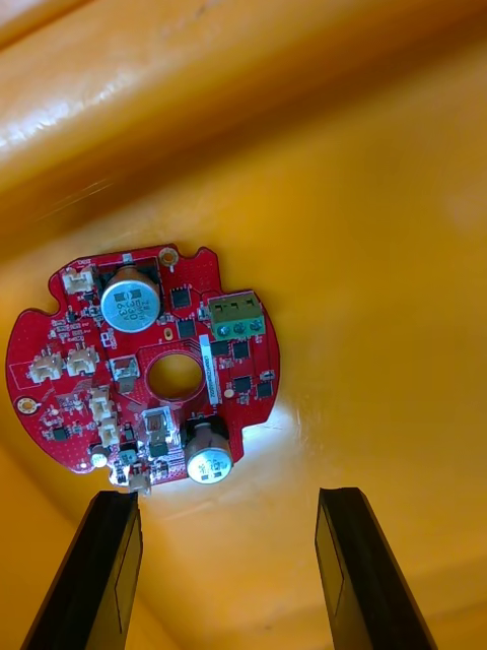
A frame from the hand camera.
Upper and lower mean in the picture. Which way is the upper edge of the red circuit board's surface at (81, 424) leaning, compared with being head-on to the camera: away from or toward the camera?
toward the camera
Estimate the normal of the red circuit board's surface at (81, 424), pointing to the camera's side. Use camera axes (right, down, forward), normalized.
[0.20, 0.38, -0.90]
